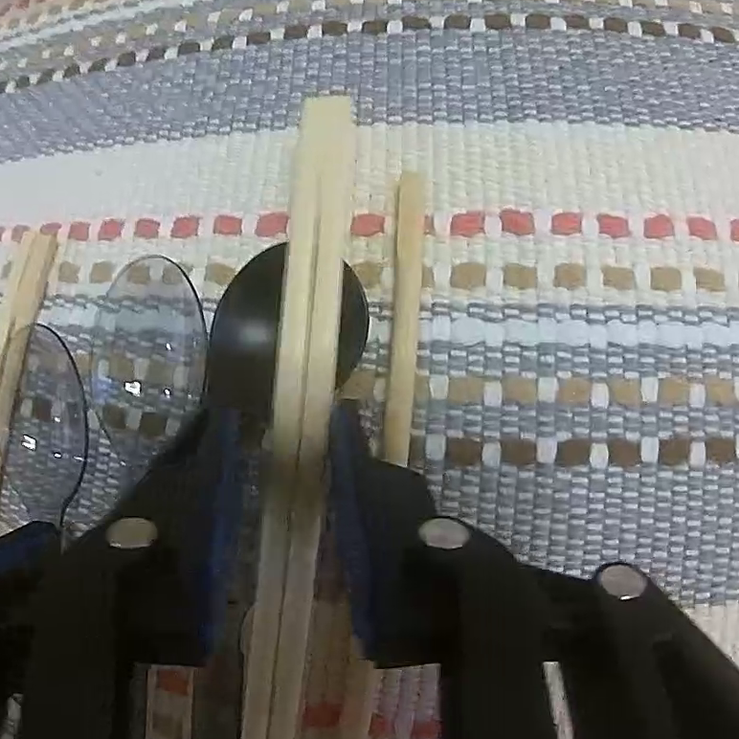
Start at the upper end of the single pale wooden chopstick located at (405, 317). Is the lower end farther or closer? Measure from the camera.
closer
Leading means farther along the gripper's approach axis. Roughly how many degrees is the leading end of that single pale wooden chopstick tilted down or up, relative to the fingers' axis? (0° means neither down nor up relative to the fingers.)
up by 55°
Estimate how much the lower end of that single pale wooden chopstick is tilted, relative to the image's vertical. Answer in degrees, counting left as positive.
4
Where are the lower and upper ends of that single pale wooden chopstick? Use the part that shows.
(393, 463) and (412, 170)
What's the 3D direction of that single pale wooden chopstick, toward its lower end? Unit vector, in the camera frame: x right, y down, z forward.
[-0.09, 0.97, -0.22]
